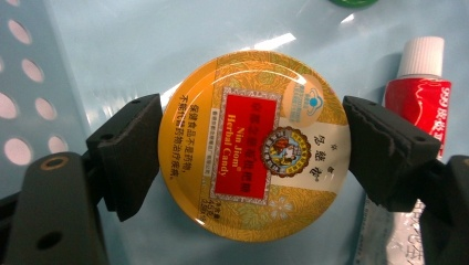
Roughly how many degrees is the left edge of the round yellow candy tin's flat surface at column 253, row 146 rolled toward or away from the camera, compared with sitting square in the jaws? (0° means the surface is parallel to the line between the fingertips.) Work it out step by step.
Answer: Normal (right, down, forward): [0.01, 0.02, -1.00]
Line between the fingertips: [1.00, 0.00, 0.00]
Result: 1 degree toward the camera.
